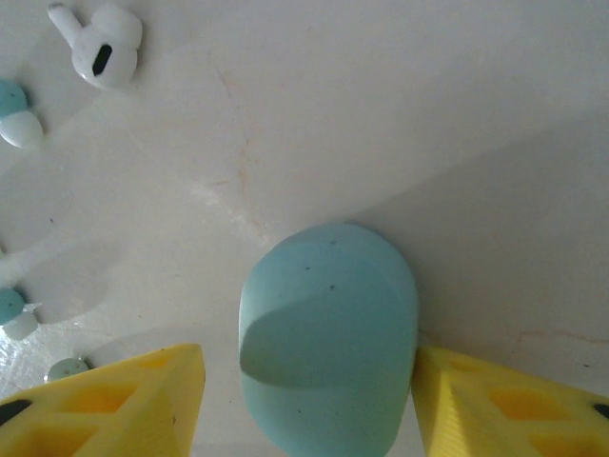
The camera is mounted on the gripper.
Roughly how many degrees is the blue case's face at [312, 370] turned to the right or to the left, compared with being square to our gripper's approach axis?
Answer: 14 degrees to the left
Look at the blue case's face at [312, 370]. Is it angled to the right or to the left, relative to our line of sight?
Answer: to the left
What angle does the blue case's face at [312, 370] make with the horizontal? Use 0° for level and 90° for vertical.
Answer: 11 degrees
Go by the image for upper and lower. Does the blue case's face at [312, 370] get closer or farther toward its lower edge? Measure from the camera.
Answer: farther
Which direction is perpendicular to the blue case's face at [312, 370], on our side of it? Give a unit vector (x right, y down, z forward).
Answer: x=-0.23, y=0.13, z=-0.96
